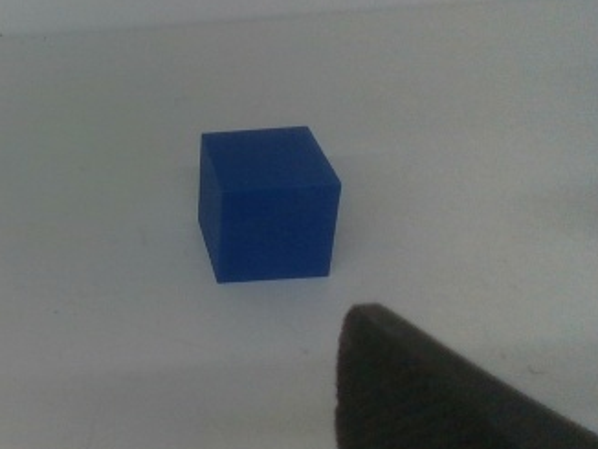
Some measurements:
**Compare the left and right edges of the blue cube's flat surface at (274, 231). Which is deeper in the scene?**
The right edge.

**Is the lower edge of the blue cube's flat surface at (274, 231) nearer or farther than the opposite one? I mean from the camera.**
Farther.

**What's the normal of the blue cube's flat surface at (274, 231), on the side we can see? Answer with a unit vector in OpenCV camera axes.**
x=0.26, y=0.58, z=-0.77

